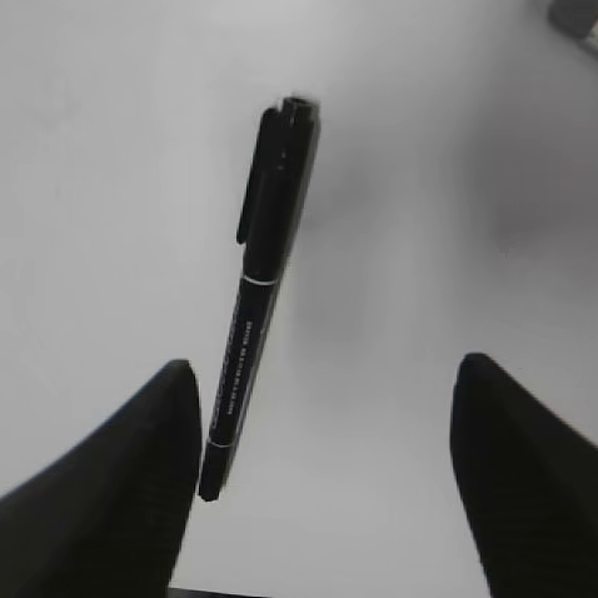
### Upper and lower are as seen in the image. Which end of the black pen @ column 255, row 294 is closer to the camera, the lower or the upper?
upper

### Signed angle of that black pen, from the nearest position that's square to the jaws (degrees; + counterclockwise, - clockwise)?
-13

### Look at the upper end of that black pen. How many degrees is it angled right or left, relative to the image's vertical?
right by 12°

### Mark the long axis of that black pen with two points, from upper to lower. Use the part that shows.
column 297, row 97 and column 210, row 500

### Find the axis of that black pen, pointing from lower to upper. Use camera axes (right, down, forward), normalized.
[0.21, -0.84, -0.49]

